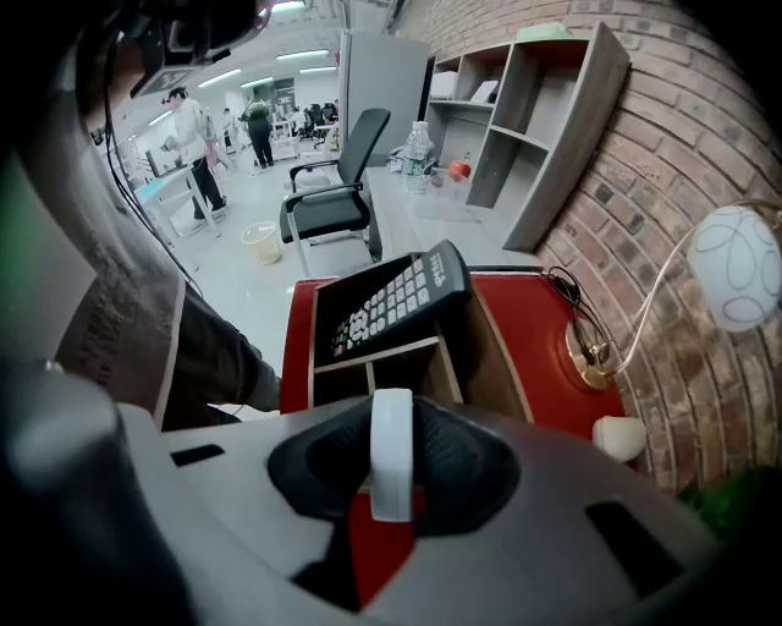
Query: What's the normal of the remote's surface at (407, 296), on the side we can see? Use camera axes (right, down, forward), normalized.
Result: [-0.75, -0.31, -0.59]
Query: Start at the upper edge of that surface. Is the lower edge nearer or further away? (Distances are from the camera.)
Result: Nearer
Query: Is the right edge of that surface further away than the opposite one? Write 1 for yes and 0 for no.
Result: 0
